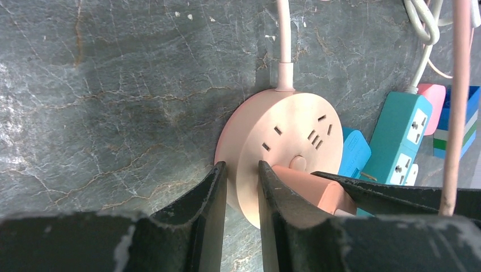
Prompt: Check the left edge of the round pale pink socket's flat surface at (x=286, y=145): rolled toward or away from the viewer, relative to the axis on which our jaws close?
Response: toward

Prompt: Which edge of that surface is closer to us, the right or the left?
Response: left

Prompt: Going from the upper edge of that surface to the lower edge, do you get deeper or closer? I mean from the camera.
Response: deeper

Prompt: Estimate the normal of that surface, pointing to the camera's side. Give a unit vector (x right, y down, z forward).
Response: [0.54, 0.23, -0.81]

